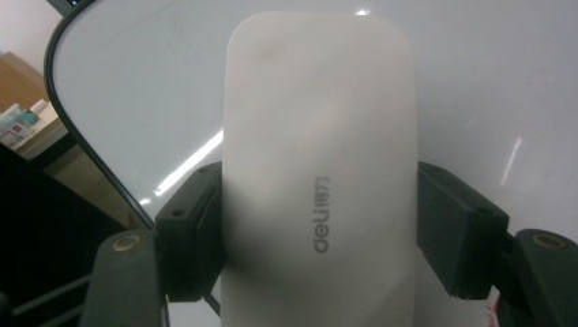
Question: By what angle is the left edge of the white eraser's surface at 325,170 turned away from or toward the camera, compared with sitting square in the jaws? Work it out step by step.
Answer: Normal (right, down, forward): [0.03, -0.05, -1.00]
Line between the fingertips: [1.00, 0.00, 0.00]
Result: 2° toward

